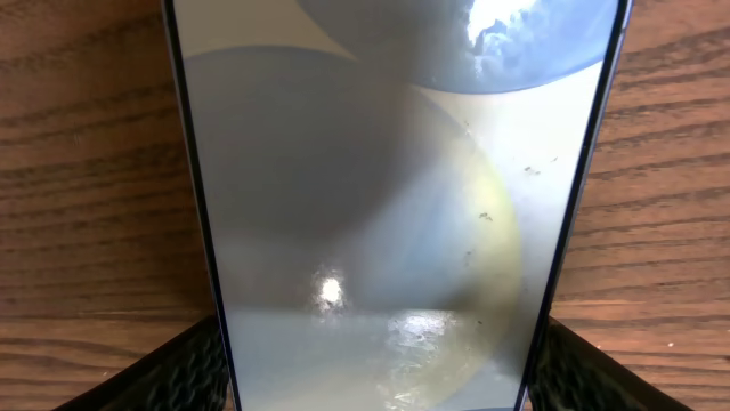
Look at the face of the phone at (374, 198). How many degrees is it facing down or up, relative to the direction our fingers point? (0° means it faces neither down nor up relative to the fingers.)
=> up by 3°
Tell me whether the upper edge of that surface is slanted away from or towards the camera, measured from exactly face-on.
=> towards the camera
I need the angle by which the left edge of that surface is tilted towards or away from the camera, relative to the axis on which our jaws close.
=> away from the camera by 1°
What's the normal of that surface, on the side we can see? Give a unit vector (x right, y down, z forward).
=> [-0.03, 0.38, -0.92]
